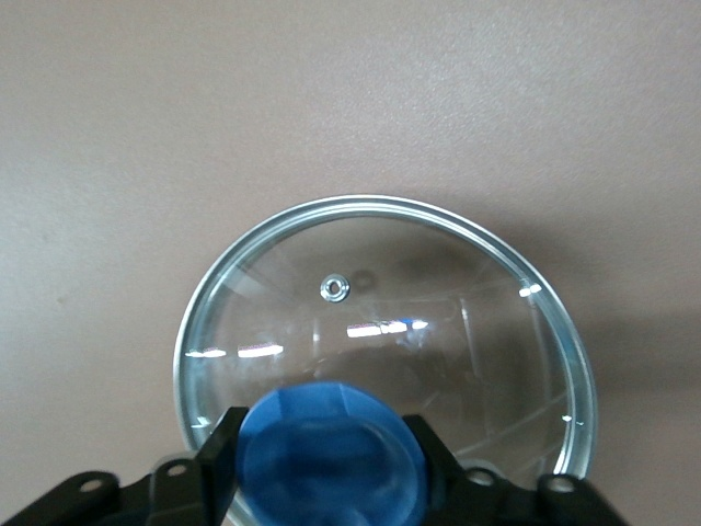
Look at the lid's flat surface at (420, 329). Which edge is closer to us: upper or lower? Upper
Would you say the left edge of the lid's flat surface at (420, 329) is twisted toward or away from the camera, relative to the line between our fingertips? Away
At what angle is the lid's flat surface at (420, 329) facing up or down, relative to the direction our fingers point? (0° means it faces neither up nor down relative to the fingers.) 4° down
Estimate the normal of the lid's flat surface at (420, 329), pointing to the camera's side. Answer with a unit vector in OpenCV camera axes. (-0.20, 0.15, -0.97)
